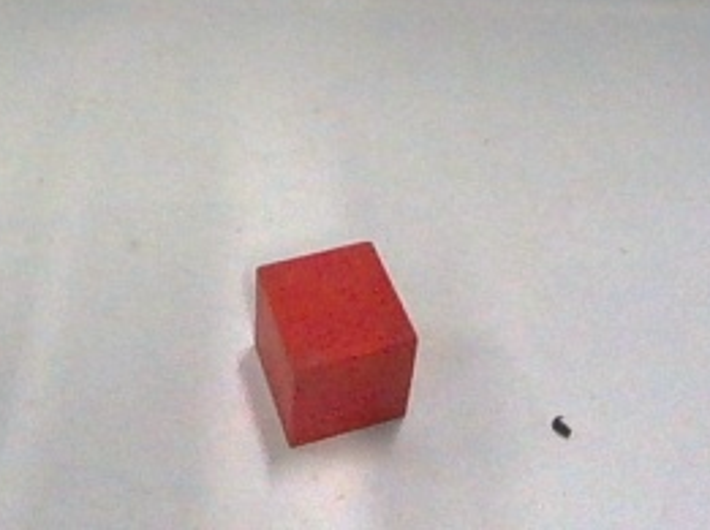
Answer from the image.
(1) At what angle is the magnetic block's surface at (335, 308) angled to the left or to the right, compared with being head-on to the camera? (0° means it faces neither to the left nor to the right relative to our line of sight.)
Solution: 0°.
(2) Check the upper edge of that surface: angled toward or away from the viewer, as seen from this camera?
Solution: Away from the viewer.
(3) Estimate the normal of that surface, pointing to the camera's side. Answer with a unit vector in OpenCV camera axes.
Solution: (0.02, -0.60, -0.80)
